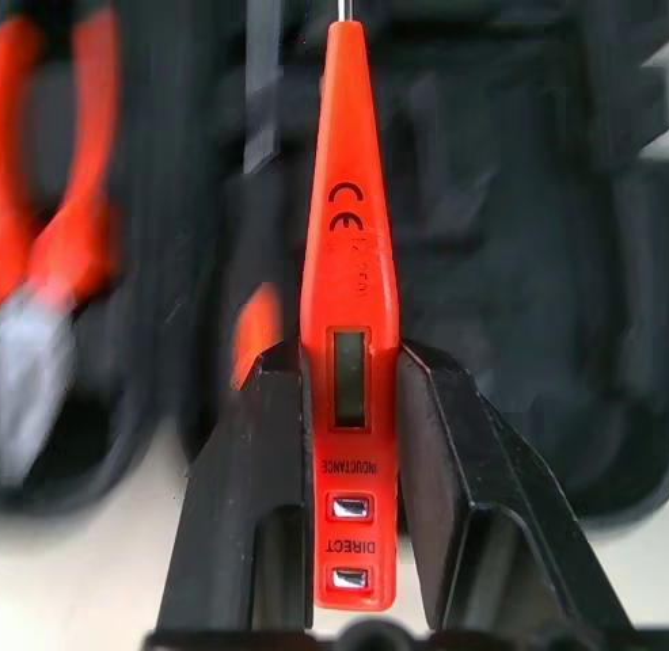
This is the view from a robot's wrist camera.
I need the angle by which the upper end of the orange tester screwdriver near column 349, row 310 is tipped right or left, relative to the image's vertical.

Left by 2°

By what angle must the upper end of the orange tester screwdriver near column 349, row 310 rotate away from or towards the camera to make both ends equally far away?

0°

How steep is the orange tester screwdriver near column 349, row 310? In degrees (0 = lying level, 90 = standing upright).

8°

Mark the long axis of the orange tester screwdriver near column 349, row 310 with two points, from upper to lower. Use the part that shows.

column 339, row 0 and column 358, row 610

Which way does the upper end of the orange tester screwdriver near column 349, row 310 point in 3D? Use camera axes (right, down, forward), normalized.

(-0.03, -1.00, -0.02)

